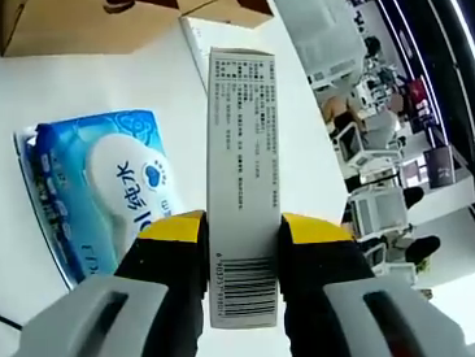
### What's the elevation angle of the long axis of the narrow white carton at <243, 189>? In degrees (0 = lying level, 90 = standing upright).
12 deg

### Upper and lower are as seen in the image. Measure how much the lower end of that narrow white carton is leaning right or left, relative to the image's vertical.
1 deg right

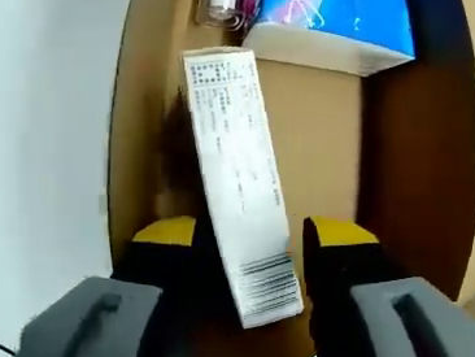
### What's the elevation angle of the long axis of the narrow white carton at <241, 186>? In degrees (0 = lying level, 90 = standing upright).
4 deg

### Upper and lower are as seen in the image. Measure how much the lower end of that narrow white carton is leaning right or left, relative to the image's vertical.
12 deg right

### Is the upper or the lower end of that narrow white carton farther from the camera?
the lower end

